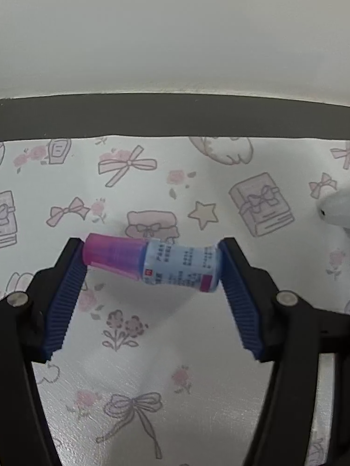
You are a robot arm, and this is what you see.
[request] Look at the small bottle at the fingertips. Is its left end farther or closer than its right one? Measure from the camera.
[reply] Farther.
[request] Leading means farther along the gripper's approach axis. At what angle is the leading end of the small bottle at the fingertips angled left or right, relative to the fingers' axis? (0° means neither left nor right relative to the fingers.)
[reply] 75 deg left.
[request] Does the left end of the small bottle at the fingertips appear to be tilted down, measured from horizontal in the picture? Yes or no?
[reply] No.
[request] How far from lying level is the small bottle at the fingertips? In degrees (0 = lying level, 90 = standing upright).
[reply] 7 deg.
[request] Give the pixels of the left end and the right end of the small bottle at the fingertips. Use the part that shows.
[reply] (83, 248) and (220, 272)
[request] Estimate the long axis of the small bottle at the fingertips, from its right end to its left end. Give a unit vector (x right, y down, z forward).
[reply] (-0.98, -0.14, 0.12)
